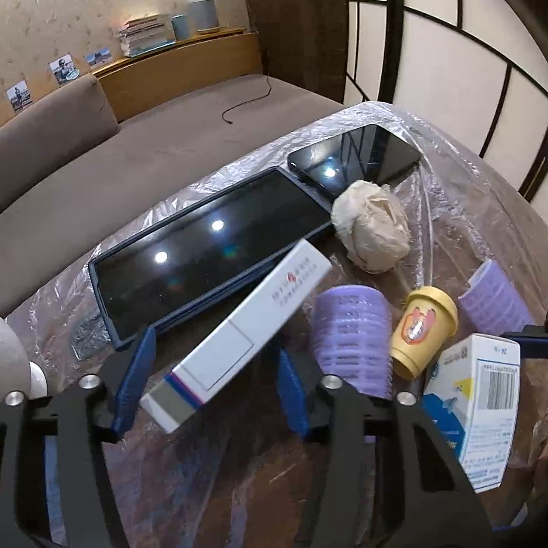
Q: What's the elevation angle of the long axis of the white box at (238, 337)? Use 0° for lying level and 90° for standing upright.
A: 4 degrees
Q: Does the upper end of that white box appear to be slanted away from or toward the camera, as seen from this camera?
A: Away
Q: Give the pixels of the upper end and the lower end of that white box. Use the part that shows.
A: (318, 250) and (151, 417)
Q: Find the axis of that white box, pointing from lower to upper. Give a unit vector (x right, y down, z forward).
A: x=0.62, y=-0.63, z=0.47
